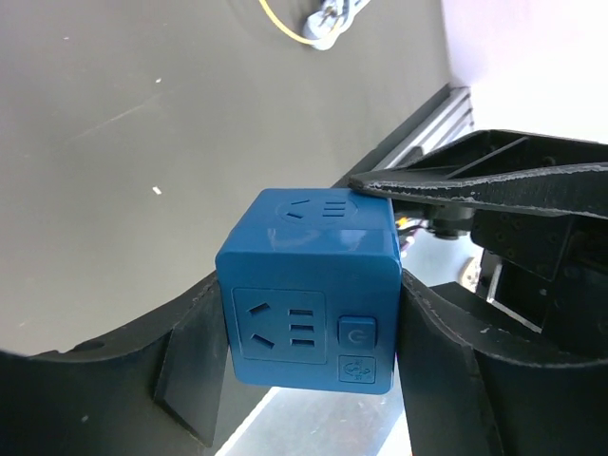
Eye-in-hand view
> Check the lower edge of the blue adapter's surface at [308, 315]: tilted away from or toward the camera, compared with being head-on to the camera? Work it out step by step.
Normal (right, down, forward): [-0.14, 0.38, -0.92]
Result: away
